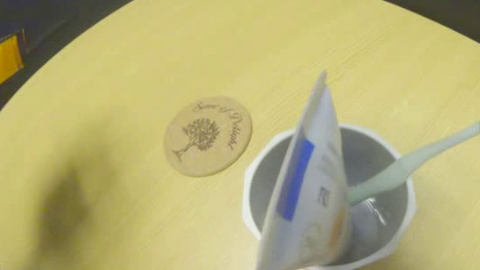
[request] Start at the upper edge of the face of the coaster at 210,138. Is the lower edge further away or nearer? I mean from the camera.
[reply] nearer
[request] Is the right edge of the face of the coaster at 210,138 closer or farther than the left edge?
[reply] closer
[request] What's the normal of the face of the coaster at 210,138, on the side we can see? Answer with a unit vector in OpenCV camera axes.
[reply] x=-0.28, y=-0.55, z=-0.78
